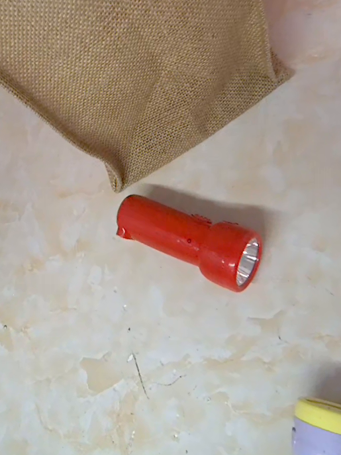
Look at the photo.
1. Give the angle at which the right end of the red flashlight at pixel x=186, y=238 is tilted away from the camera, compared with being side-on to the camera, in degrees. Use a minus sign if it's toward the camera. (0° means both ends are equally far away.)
-32
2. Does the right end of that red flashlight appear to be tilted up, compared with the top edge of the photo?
no
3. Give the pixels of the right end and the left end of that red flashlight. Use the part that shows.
x=256, y=270 and x=119, y=207
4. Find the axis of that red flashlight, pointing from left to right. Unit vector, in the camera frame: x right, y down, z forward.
[0.77, 0.32, -0.55]
